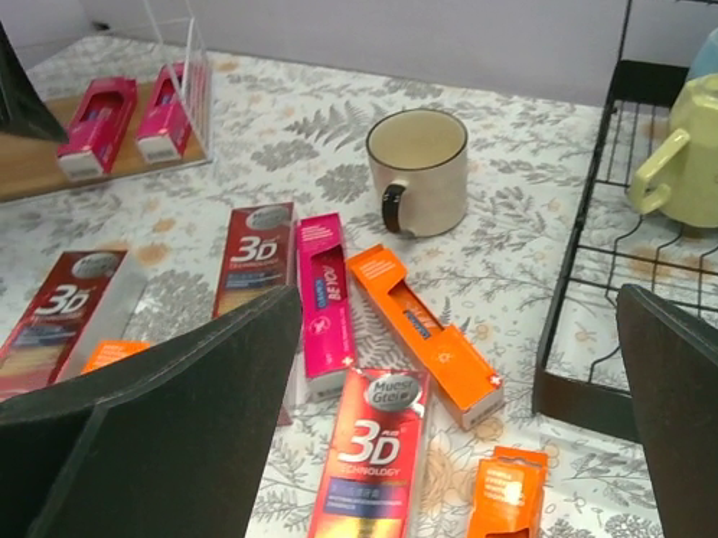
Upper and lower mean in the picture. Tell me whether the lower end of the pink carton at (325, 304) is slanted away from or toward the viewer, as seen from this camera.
Toward the viewer
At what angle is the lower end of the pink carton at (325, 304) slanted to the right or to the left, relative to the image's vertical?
5 degrees to the right
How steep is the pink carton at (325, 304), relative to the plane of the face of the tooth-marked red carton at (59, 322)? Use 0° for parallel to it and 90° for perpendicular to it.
3 degrees
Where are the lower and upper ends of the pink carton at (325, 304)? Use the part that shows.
(333, 396) and (317, 214)
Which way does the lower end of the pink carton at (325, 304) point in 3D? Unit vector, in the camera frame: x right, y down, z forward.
[0.11, 0.69, -0.72]
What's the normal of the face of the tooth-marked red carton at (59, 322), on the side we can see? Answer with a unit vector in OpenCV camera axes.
[-0.17, -0.66, -0.73]
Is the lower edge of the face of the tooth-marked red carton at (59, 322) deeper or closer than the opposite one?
Closer
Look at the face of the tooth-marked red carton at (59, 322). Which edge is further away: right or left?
The left edge
